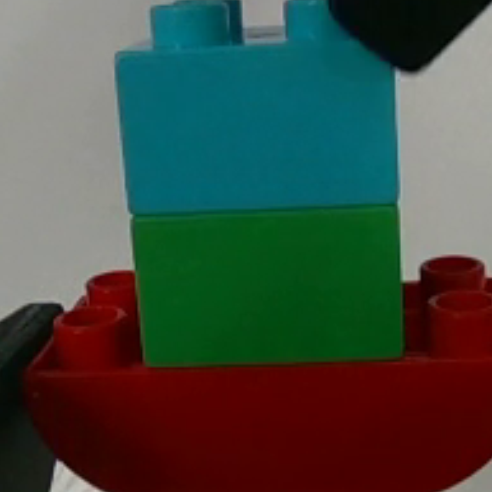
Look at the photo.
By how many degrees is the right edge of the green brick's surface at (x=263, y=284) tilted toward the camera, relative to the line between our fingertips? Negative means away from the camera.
4
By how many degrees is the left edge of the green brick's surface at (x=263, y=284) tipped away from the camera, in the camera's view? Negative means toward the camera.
7
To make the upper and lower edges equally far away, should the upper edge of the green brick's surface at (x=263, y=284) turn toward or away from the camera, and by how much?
Turn it 18° away from the camera.
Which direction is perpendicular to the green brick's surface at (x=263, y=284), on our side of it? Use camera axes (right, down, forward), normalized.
[-0.13, 0.26, -0.96]
